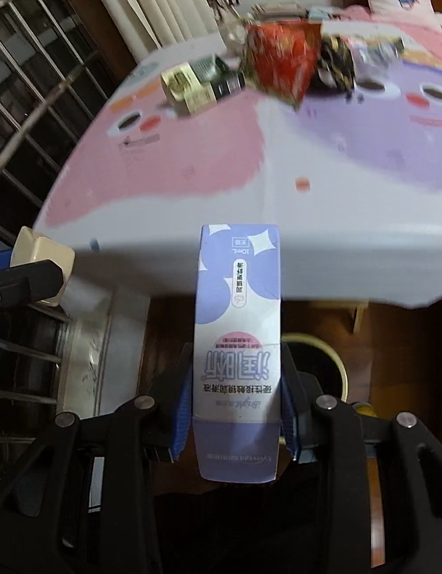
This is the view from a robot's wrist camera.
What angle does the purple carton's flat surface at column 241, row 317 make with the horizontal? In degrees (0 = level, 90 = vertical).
5°
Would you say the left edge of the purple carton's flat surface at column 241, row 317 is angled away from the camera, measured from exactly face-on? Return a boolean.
true
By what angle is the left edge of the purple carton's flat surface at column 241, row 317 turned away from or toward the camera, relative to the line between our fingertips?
10° away
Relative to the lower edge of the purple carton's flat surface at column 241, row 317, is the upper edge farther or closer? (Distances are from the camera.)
farther
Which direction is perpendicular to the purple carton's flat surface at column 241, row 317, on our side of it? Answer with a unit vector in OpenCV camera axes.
x=-0.23, y=-0.31, z=-0.92
